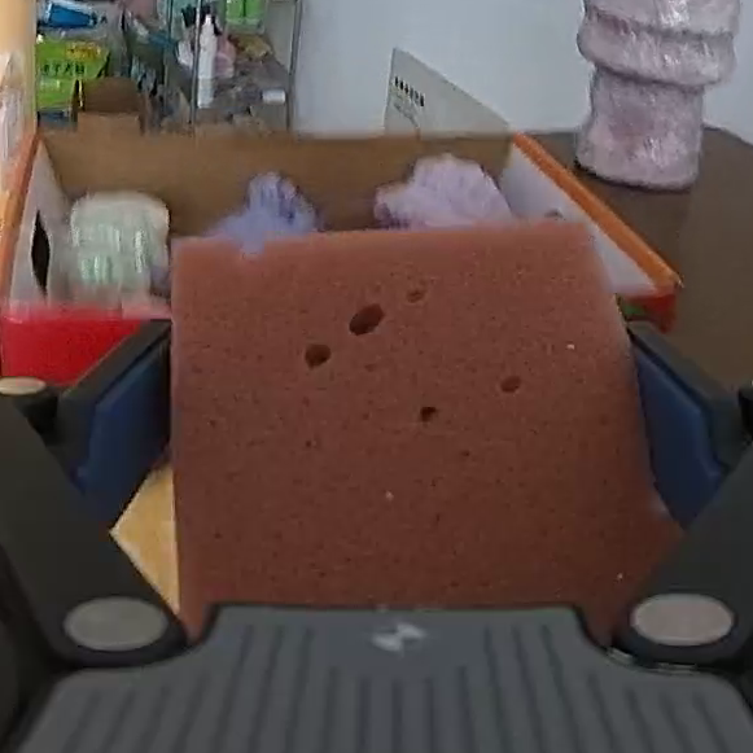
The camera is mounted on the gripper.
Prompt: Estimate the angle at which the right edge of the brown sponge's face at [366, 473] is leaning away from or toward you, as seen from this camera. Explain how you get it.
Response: Normal (right, down, forward): x=0.04, y=-0.27, z=-0.96
Result: 2 deg away from me

